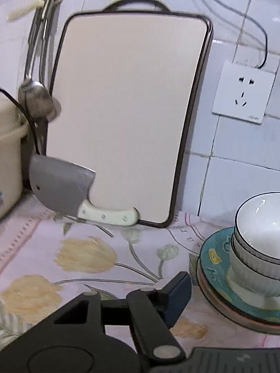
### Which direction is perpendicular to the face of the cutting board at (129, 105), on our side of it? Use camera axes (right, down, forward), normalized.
(-0.30, 0.26, -0.92)

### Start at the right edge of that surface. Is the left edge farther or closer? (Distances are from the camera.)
farther

